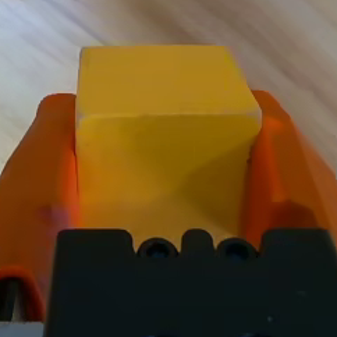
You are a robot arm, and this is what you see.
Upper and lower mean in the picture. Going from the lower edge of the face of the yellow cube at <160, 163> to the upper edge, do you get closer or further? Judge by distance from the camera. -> closer
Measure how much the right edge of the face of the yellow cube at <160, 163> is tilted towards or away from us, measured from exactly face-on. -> away from us by 7°
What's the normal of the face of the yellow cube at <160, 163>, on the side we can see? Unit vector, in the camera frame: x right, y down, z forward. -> x=0.11, y=0.59, z=-0.80
